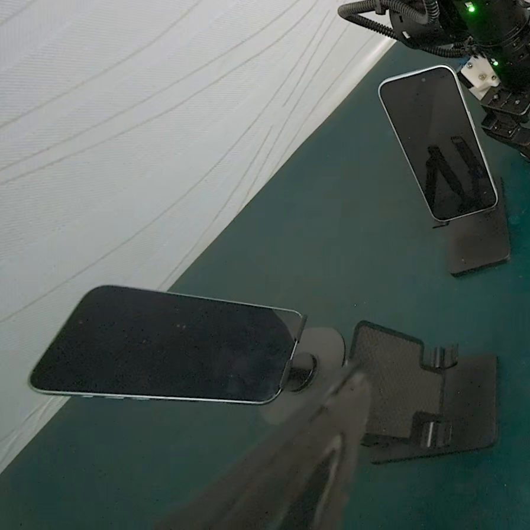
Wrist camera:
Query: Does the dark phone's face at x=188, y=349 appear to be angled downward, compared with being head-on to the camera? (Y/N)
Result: N
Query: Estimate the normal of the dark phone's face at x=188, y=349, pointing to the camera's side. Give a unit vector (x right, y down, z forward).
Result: (0.02, -0.39, -0.92)
